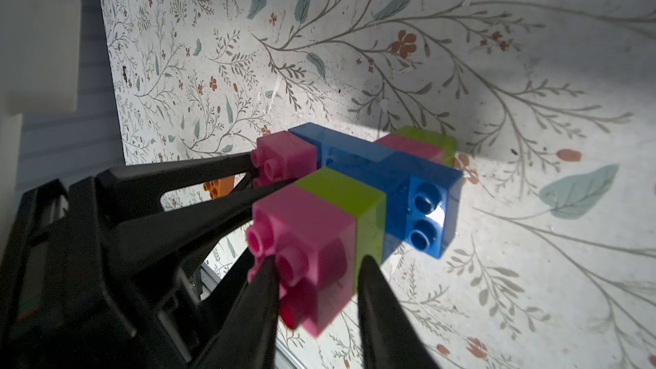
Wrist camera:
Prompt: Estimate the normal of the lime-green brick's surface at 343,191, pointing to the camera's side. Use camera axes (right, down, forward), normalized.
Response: x=0.03, y=-0.86, z=-0.51

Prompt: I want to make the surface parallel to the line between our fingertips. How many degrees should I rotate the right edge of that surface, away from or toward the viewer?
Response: Turn it 1 degree toward the viewer.

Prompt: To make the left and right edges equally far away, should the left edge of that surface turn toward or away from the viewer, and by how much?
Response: Turn it 6 degrees away from the viewer.

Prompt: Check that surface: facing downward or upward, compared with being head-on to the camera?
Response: Up.

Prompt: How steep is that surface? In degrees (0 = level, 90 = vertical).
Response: 88 degrees.

